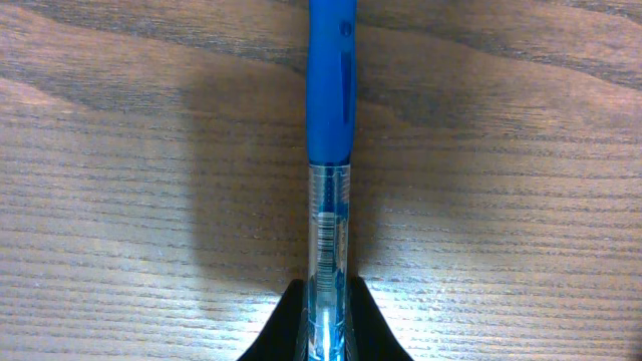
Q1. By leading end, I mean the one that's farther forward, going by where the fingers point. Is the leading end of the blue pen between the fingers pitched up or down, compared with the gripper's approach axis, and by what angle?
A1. up by 74 degrees

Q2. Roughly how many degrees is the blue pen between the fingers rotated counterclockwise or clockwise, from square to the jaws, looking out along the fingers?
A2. clockwise by 1 degree

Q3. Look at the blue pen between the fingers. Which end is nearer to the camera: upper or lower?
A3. the upper end

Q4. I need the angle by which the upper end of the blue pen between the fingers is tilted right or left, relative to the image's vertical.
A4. right by 2 degrees

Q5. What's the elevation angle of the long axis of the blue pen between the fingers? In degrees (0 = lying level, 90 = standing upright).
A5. 3 degrees

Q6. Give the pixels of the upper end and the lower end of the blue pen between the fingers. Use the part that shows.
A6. (334, 0) and (323, 360)

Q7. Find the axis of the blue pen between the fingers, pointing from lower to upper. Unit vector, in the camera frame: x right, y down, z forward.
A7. [0.02, -0.98, -0.18]

